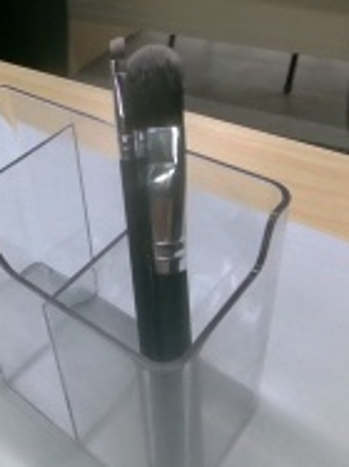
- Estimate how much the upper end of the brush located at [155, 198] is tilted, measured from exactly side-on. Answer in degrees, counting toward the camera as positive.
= 8
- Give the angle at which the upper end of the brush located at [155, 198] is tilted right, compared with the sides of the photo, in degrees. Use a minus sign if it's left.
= -2
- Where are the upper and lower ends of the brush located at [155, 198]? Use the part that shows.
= [148, 38] and [161, 360]
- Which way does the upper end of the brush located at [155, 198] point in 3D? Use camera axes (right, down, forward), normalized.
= (-0.03, -0.98, -0.20)
